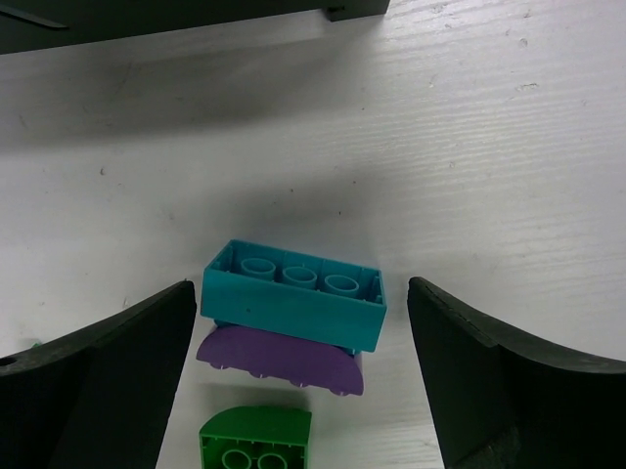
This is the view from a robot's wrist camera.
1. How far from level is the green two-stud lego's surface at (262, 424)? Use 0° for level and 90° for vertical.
86 degrees
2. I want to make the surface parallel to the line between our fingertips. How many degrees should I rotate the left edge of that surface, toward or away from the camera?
turn it 3 degrees away from the camera
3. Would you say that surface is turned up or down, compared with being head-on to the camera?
up
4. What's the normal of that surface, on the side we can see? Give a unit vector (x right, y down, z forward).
(0.04, -0.97, -0.22)
